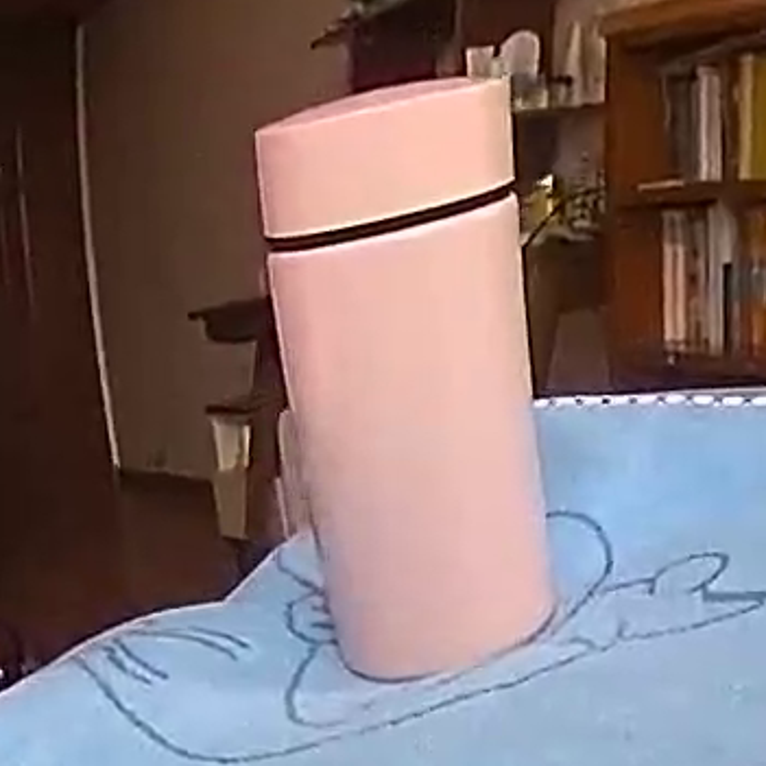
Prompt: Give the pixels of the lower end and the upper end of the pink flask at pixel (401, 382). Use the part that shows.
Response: (446, 678) and (378, 88)

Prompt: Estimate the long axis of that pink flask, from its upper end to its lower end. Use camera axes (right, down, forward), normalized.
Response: x=0.18, y=0.95, z=0.27

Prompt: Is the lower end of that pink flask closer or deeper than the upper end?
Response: Deeper.

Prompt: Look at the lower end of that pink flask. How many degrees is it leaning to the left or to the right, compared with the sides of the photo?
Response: Right by 7 degrees.

